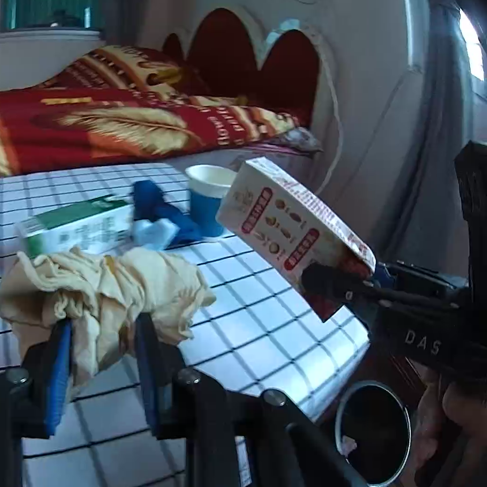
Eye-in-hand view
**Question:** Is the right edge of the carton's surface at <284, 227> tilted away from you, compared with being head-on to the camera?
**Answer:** No.

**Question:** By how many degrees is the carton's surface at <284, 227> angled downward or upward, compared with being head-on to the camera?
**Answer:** 19 degrees down.

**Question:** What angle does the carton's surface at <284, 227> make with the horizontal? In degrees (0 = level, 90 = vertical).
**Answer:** 89 degrees.

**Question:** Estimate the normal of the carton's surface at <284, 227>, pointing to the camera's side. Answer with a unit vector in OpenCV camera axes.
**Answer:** (-0.45, 0.36, -0.82)

